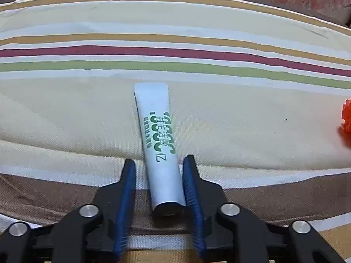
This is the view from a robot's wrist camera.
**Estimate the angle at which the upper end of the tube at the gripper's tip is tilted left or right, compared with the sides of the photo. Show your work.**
Ends: upper (150, 81); lower (169, 217)
Result: 8 degrees left

